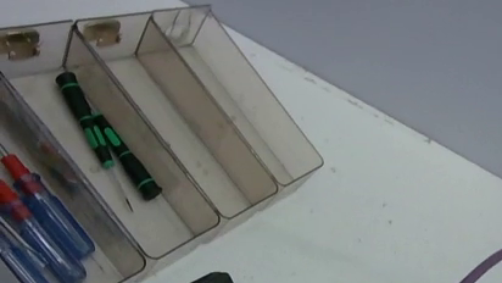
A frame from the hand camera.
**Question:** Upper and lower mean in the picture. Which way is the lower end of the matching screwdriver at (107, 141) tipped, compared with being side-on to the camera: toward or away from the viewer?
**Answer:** toward

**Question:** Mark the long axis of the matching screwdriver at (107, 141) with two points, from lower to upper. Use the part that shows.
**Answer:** (155, 197) and (54, 77)

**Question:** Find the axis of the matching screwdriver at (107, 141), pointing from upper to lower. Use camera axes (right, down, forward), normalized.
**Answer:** (0.60, 0.77, -0.21)

